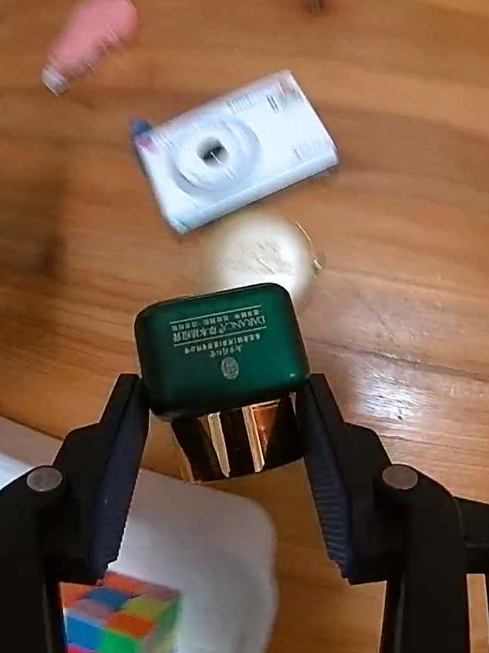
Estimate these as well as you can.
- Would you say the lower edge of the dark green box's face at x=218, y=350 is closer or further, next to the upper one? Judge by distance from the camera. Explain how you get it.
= Normal (right, down, forward): [0.03, -0.20, -0.98]
Result: Closer
